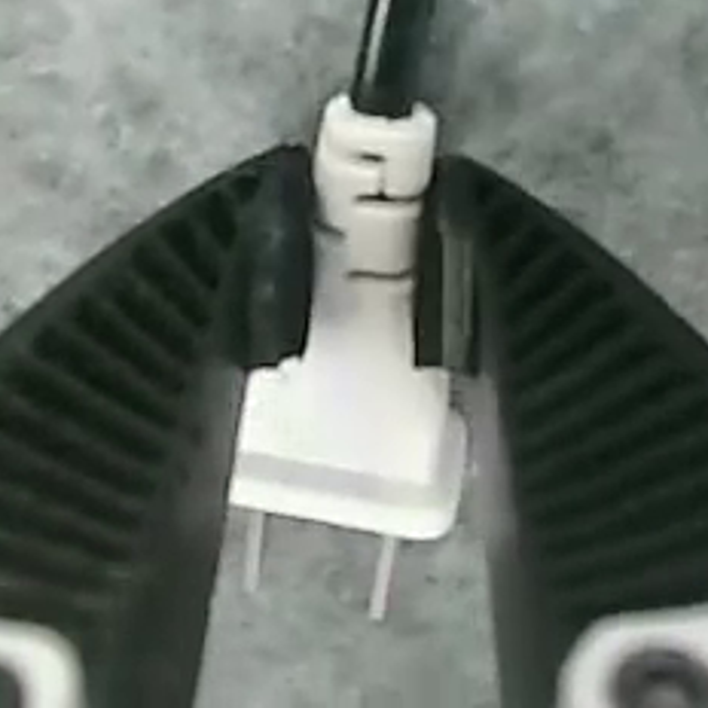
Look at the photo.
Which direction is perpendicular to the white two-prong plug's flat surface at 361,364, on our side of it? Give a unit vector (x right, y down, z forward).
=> x=-0.12, y=0.63, z=-0.77
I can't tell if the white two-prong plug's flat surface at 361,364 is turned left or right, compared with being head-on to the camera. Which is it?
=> Left.
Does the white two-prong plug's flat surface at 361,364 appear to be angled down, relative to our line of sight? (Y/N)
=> Y
